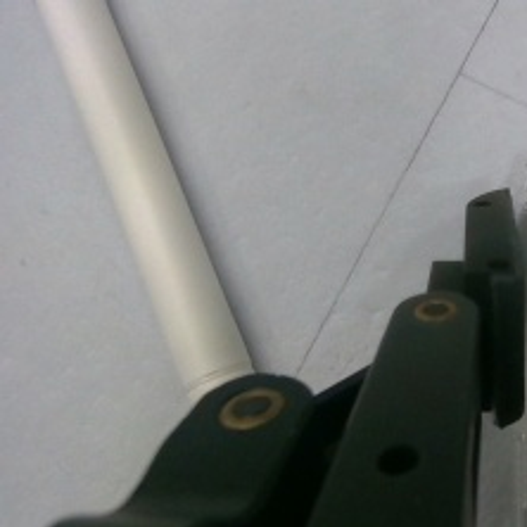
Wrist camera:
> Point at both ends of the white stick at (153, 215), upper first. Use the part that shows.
(69, 1) and (220, 388)
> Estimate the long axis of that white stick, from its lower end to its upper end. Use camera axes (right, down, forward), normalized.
(-0.33, -0.90, 0.28)
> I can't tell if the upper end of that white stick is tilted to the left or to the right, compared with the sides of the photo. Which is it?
Left.
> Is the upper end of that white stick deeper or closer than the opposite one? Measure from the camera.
Deeper.
